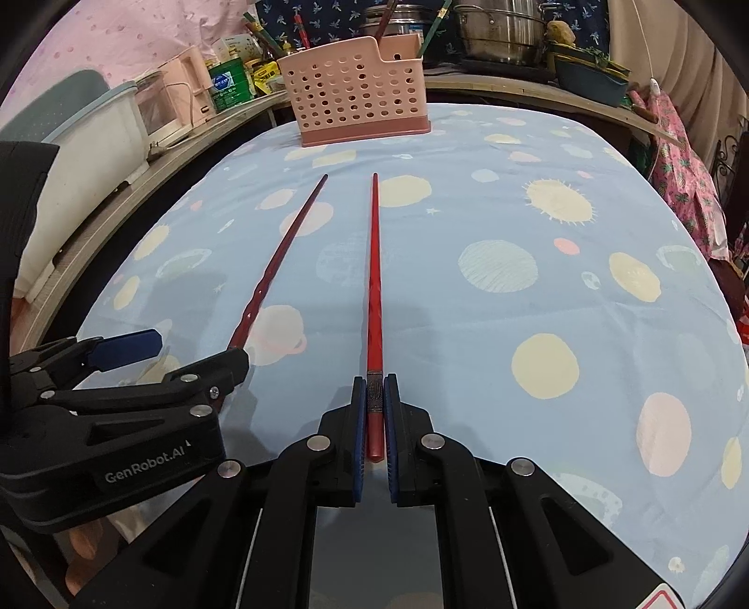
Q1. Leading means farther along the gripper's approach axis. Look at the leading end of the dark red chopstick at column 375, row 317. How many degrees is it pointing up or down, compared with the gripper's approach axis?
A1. 36° up

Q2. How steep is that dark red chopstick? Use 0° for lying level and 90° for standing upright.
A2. 2°

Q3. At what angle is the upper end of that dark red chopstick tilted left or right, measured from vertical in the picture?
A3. 0°

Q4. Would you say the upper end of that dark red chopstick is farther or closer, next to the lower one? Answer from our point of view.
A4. Farther

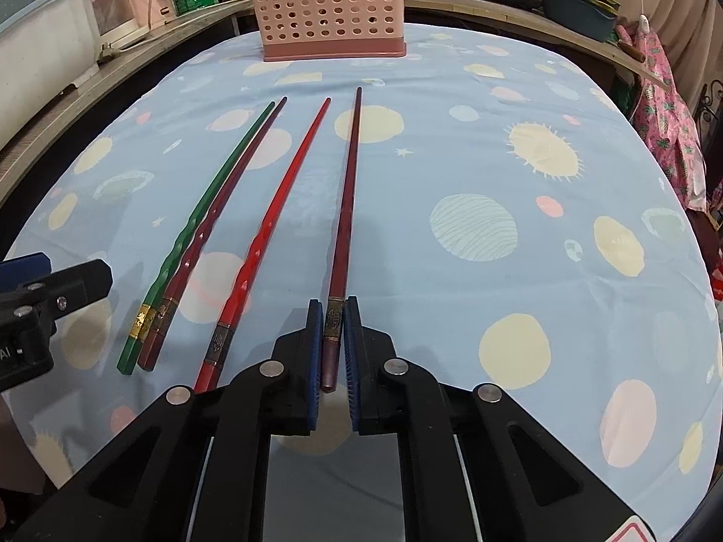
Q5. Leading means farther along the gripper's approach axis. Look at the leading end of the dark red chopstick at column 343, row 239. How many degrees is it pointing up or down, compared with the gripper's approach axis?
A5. 38° up

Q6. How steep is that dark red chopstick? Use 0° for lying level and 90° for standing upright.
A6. 0°

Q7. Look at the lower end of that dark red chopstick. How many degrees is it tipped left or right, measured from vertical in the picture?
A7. 6° left

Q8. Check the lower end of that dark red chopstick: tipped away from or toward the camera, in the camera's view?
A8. Toward

